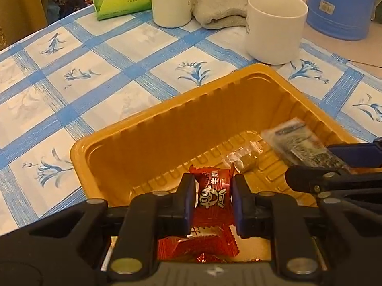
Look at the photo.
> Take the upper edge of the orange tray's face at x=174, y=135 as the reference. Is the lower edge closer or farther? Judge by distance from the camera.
farther
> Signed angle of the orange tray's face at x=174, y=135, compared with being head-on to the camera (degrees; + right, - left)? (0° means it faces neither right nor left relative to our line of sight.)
30
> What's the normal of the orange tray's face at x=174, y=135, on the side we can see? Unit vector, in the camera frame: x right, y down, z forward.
[0.50, 0.46, -0.73]
